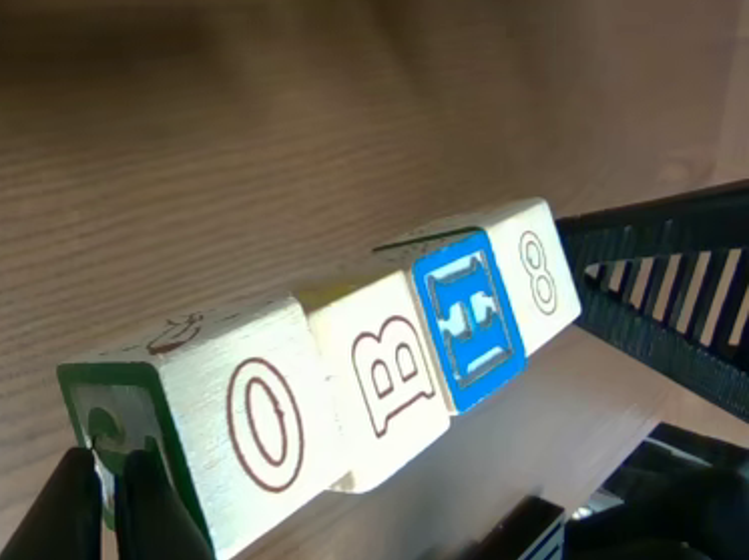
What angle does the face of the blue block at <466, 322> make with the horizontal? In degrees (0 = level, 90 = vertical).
18 degrees
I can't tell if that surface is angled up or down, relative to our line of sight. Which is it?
up
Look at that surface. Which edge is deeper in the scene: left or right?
right
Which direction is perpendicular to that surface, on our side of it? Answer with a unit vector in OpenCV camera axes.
(0.80, -0.11, -0.59)
